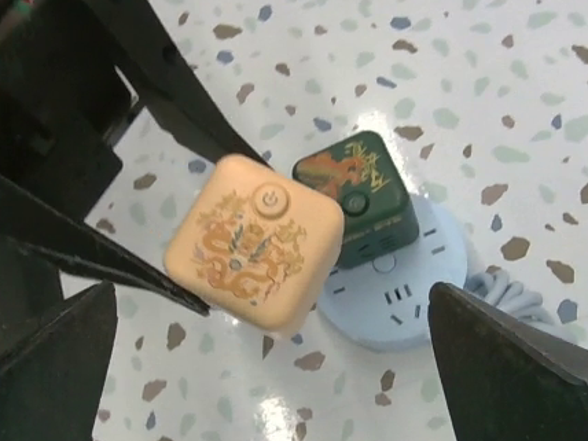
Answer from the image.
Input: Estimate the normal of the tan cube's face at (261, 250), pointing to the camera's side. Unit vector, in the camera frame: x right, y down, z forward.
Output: (-0.04, -0.28, -0.96)
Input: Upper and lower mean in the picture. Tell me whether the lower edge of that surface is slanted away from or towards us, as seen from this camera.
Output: towards
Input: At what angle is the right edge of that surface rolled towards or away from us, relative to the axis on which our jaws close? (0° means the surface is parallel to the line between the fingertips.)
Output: 4° towards
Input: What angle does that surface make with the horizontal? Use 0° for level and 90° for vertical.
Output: 9°
